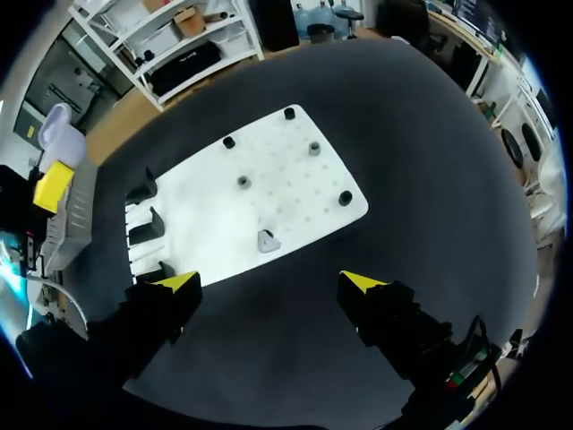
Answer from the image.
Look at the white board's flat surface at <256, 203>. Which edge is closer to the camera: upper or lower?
the lower edge
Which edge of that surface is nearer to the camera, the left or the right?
the right edge
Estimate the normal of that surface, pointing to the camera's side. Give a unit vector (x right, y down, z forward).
(-0.14, -0.26, -0.96)
